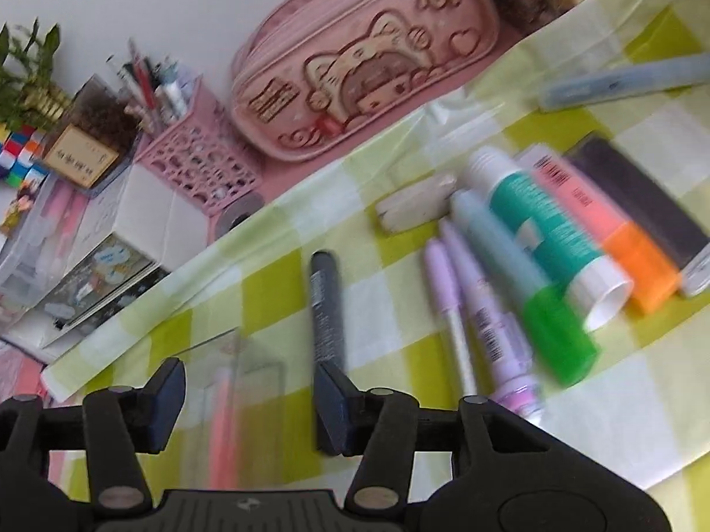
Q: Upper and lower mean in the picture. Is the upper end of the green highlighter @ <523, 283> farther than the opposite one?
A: yes
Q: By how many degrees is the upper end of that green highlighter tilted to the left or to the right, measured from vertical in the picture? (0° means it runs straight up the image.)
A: 35 degrees to the left
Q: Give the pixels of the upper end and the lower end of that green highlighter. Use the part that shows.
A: <453, 194> and <584, 377>
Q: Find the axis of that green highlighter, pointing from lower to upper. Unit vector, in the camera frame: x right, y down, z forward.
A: [-0.32, -0.67, 0.68]
